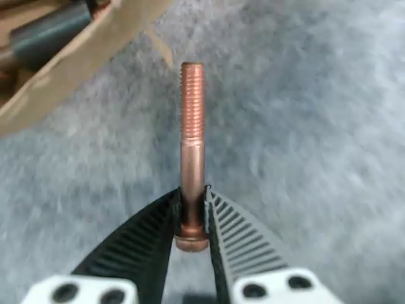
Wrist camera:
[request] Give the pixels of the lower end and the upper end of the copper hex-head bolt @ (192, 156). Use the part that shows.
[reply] (192, 251) and (192, 62)
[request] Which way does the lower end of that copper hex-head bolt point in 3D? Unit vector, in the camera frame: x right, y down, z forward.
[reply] x=0.00, y=1.00, z=0.07
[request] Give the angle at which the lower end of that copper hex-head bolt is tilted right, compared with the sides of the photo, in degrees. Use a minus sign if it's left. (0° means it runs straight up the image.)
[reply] 0
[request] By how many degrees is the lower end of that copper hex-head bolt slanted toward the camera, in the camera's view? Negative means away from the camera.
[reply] -6
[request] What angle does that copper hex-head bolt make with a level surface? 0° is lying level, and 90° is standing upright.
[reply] 12 degrees
